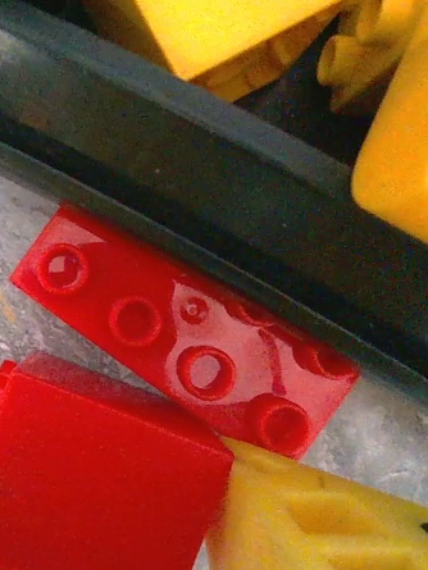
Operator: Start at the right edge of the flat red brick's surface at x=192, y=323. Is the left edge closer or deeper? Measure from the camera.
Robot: closer
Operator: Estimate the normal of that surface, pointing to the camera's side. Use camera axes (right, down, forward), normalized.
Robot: [0.20, 0.00, -0.98]
